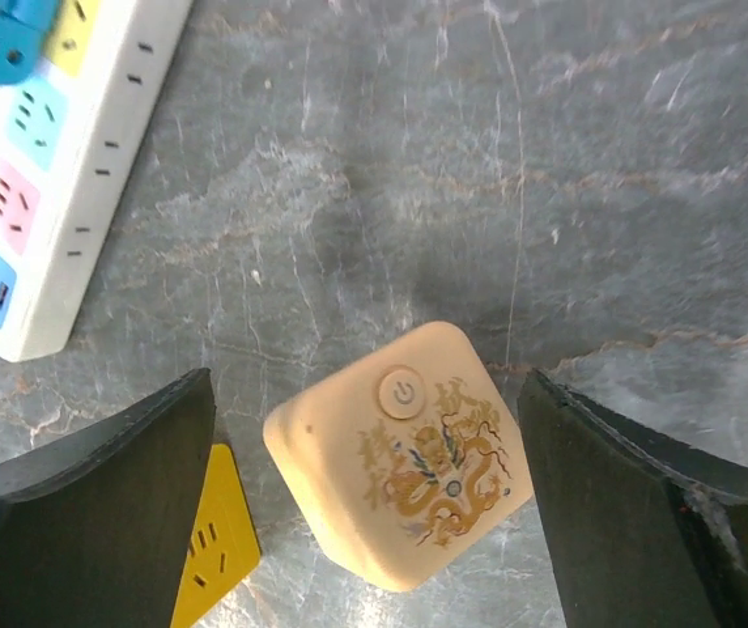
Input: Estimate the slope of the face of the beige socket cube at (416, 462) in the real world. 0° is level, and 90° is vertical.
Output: 50°
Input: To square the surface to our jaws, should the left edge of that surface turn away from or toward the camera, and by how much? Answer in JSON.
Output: {"turn": "away", "degrees": 19}
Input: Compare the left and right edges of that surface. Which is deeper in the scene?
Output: right
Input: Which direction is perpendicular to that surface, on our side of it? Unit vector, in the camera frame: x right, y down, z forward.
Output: x=0.33, y=-0.19, z=-0.92
